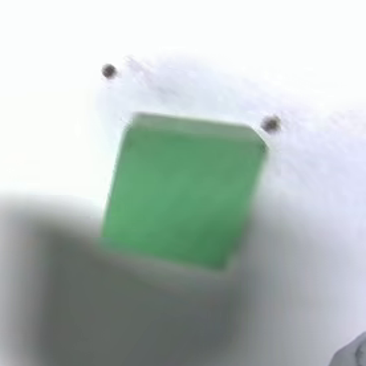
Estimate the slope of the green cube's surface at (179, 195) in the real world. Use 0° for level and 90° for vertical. 2°
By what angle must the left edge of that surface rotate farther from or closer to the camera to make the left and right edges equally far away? turn it 1° farther from the camera
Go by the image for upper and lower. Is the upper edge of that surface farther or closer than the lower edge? closer
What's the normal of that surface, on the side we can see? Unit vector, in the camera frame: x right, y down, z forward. x=0.02, y=0.25, z=-0.97
